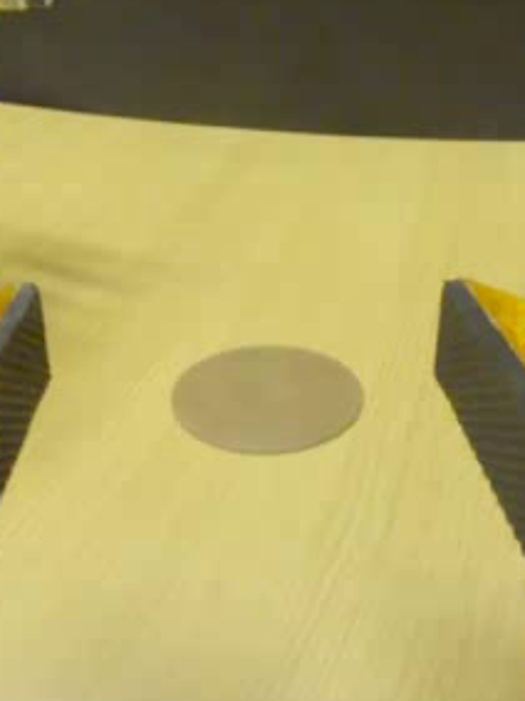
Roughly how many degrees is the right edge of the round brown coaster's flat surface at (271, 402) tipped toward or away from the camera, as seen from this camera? toward the camera by 1°
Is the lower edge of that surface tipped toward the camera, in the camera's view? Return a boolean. true
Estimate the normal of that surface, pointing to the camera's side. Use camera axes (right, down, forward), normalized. [-0.02, -0.76, -0.65]
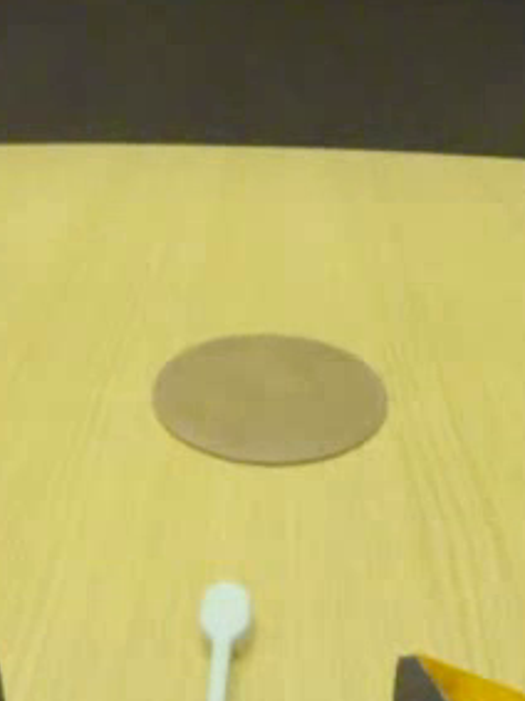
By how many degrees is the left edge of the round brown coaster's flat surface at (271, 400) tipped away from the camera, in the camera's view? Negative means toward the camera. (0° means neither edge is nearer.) -6
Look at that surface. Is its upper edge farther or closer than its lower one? farther
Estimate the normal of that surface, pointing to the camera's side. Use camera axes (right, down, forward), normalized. [0.06, -0.85, -0.53]
